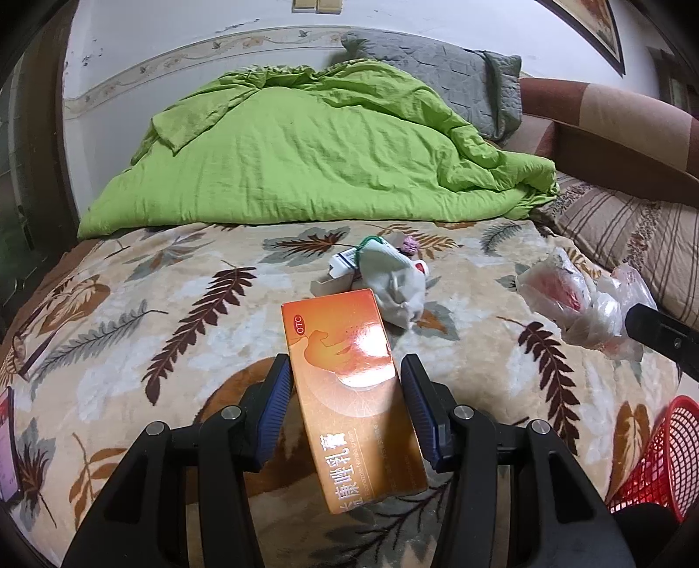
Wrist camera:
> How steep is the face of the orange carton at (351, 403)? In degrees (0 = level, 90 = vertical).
23 deg.
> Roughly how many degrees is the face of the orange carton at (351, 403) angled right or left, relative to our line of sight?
Right by 7 deg.
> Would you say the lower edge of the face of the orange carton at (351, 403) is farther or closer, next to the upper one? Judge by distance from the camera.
Closer.
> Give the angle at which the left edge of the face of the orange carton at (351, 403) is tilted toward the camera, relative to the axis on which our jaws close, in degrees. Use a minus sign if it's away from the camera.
6
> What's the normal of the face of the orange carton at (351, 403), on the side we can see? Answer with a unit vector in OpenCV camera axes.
x=0.12, y=-0.56, z=-0.82
